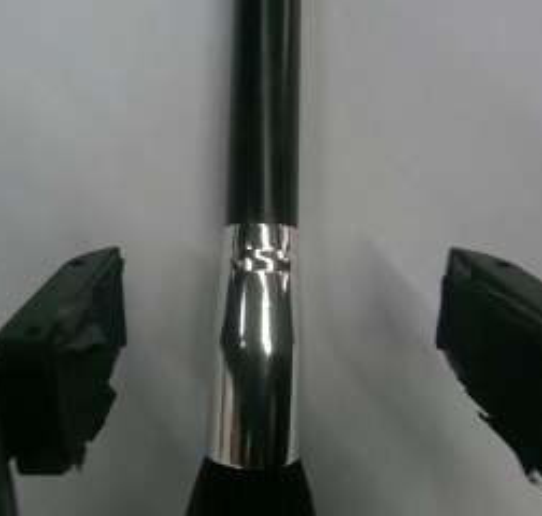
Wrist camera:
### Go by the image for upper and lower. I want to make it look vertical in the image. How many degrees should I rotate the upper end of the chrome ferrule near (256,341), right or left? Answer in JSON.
{"turn": "left", "degrees": 3}

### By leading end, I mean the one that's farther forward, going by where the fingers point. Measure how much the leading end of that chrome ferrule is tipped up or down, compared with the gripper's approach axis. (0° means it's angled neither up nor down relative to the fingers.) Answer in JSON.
{"direction": "up", "degrees": 65}

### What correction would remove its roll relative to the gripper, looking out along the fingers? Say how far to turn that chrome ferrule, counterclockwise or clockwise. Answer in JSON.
{"turn": "counterclockwise", "degrees": 4}

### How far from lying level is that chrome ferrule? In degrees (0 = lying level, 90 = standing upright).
4°

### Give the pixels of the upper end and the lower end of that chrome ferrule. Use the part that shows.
(263,223) and (248,468)

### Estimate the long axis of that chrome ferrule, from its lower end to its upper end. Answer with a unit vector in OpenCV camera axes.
(0.05, -0.99, 0.12)

